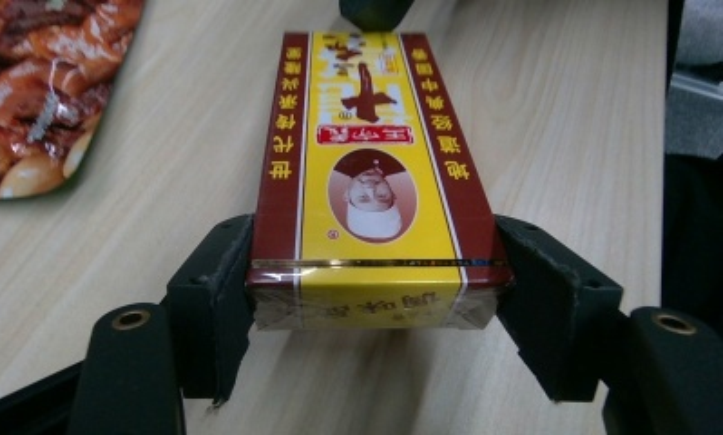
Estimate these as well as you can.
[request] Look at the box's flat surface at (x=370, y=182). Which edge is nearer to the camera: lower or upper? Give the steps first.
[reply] Normal (right, down, forward): x=0.07, y=-0.65, z=-0.76
Result: the lower edge
